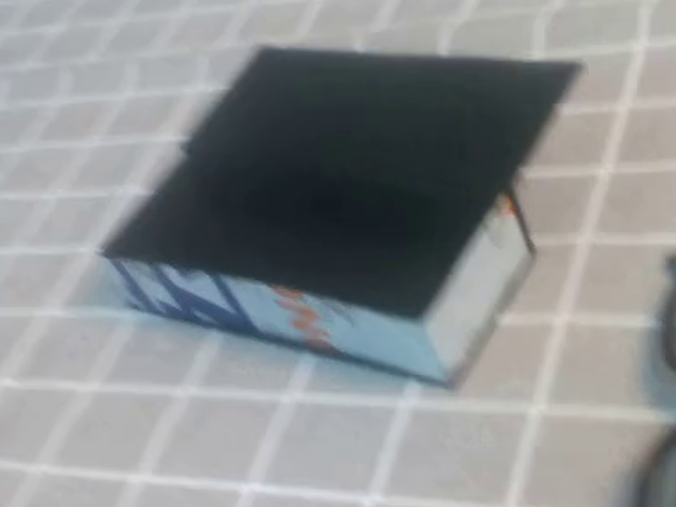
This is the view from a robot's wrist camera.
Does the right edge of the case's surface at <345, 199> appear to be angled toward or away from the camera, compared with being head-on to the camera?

toward the camera

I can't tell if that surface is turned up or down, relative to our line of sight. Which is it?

up

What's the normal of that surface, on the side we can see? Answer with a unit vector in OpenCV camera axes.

(-0.39, -0.66, -0.64)

